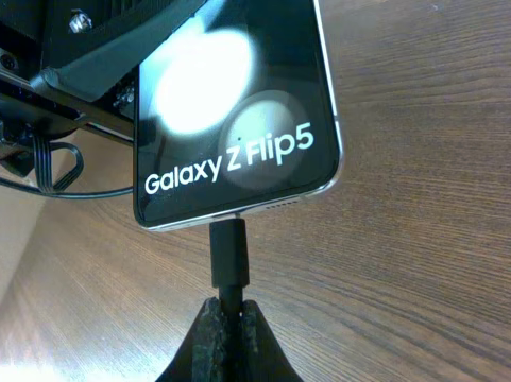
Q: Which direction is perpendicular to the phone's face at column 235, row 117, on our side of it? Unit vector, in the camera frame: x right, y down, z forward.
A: [-0.47, -0.16, -0.87]
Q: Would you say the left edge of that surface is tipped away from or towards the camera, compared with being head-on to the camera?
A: away
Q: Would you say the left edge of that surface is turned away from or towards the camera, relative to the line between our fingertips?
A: away
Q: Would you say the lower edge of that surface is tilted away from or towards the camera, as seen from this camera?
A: towards
